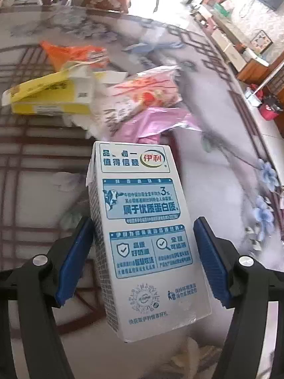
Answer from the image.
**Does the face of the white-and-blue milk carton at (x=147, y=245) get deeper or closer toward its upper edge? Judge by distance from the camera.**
Deeper

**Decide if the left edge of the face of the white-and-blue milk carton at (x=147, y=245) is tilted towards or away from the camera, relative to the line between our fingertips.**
Towards the camera

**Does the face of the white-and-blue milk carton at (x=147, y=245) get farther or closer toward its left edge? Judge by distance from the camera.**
Closer

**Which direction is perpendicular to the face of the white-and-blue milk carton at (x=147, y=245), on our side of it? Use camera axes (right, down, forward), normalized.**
[0.34, -0.40, -0.85]

